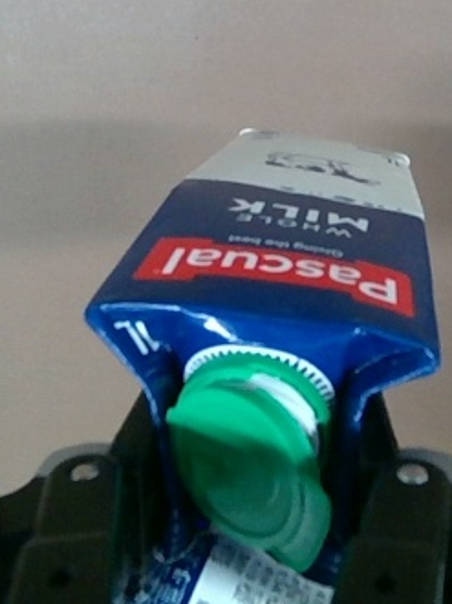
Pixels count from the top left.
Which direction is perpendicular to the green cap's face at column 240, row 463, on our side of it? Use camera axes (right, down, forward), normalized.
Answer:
x=-0.48, y=0.42, z=-0.77
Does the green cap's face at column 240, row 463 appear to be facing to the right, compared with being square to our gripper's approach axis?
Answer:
no
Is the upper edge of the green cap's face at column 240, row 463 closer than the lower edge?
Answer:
yes
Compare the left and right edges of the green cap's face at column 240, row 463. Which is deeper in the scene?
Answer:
left
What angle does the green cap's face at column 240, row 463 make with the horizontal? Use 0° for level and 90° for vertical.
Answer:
22 degrees
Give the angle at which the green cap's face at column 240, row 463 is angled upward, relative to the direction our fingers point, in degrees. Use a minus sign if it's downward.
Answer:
-12
